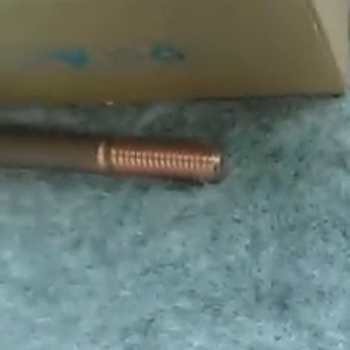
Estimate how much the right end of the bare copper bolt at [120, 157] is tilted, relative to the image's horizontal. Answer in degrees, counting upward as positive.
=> -3
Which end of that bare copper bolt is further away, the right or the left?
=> Left.
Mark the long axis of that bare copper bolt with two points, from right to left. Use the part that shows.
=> [226, 163] and [0, 150]
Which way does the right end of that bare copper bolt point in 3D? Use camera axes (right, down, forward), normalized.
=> x=0.91, y=0.03, z=-0.40
